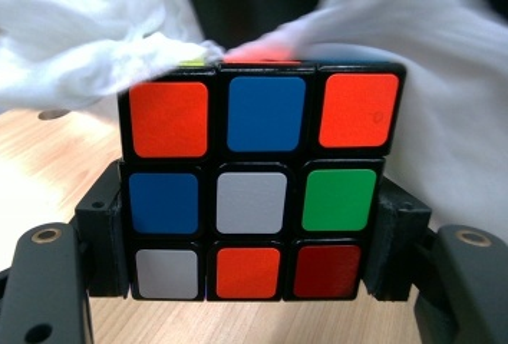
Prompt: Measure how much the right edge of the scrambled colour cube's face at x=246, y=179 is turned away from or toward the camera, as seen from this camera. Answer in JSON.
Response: {"direction": "away", "degrees": 8}

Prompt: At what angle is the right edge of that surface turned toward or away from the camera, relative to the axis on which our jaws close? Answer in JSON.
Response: {"direction": "none", "degrees": 0}

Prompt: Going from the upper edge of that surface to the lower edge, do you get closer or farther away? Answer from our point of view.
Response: farther away

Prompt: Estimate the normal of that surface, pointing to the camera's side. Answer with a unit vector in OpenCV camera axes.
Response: [0.15, 0.30, -0.94]

